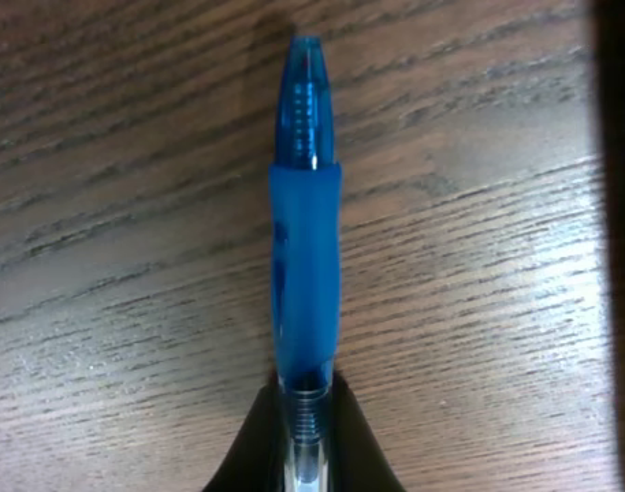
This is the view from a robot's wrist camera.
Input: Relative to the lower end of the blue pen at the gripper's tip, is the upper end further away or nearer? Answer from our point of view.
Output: Nearer.
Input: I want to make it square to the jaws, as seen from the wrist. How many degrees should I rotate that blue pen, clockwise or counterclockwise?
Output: 0 degrees.
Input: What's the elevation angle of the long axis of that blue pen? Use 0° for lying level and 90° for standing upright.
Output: 6 degrees.
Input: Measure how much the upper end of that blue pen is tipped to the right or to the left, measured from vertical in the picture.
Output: 0 degrees.
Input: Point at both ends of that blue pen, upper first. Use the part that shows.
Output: 306,37 and 304,489
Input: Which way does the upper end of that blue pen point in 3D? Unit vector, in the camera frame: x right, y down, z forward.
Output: x=0.01, y=-0.93, z=-0.37
